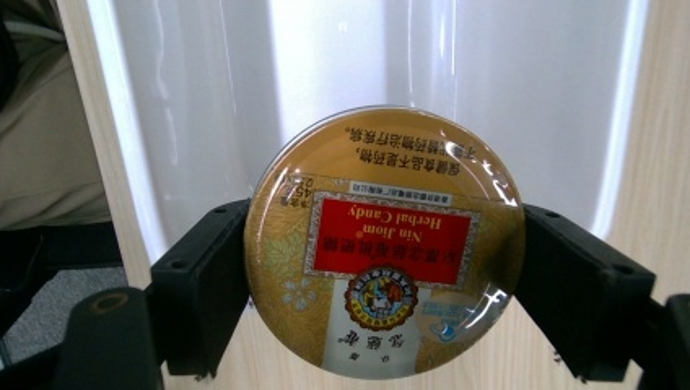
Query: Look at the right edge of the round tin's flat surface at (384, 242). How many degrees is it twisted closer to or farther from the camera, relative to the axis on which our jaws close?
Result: 2 deg farther
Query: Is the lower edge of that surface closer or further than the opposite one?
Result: further
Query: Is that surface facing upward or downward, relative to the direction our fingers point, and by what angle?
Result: 7 deg up
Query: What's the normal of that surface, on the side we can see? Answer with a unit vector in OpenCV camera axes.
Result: [0.04, 0.18, -0.98]
